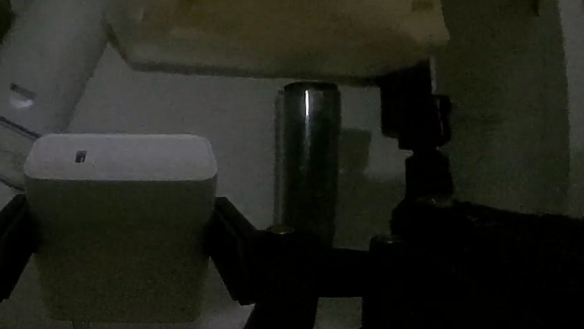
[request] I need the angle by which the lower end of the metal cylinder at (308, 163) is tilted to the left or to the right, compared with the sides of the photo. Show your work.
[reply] Ends: lower (308, 245); upper (305, 81)
Result: 1° right
